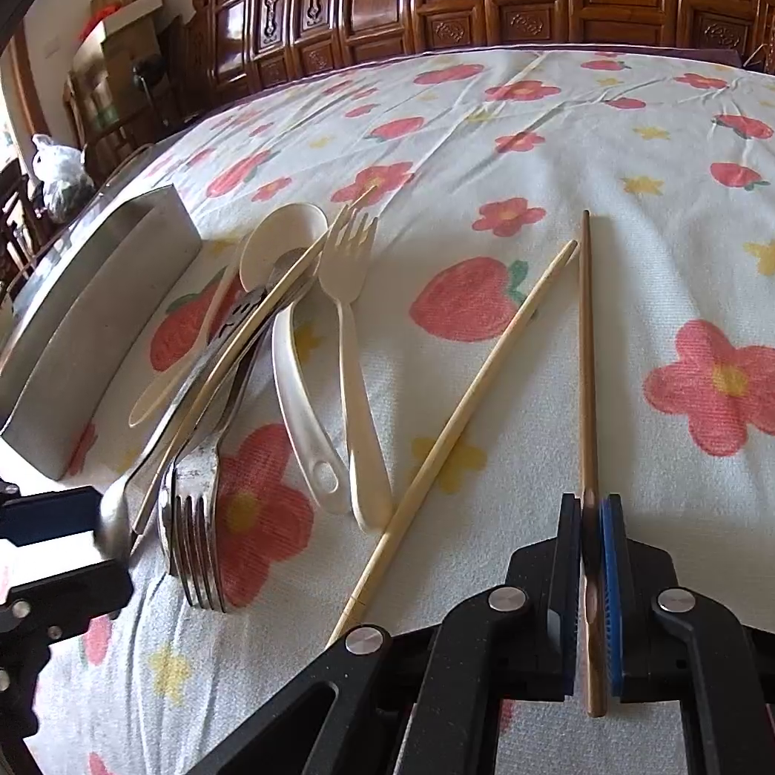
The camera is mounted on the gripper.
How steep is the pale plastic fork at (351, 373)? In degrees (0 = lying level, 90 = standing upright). 0°
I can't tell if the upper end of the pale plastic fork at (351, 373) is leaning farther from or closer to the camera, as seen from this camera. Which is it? farther from the camera
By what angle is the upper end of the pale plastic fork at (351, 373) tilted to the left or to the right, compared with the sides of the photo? 7° to the left
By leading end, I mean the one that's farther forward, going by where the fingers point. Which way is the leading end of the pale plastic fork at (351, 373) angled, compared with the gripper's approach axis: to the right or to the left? to the left
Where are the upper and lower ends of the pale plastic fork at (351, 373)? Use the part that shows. (341, 215) and (379, 530)
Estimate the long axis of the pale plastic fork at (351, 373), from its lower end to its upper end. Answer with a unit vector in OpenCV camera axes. [-0.15, -0.74, 0.66]
